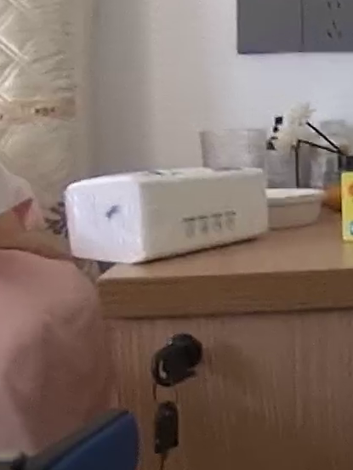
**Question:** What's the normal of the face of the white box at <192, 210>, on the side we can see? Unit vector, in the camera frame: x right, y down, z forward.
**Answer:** [0.69, 0.00, -0.73]

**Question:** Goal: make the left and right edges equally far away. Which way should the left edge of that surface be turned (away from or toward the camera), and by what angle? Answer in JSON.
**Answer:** {"turn": "away", "degrees": 45}

